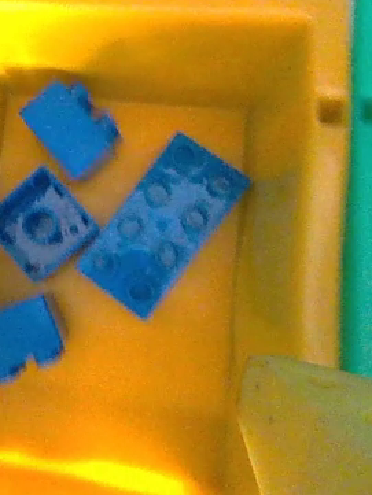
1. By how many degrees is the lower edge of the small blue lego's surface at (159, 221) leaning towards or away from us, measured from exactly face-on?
5° towards
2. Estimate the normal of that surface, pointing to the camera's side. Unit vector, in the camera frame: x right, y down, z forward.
x=0.11, y=-0.04, z=-0.99
